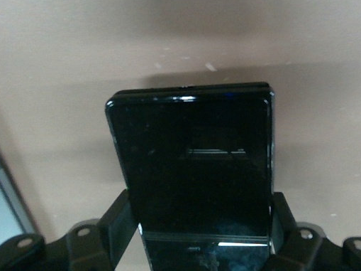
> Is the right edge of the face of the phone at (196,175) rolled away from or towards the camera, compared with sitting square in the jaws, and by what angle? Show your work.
Normal (right, down, forward): x=-0.20, y=0.49, z=-0.85
Line between the fingertips: x=0.99, y=0.00, z=-0.15
Result: Towards by 4°.
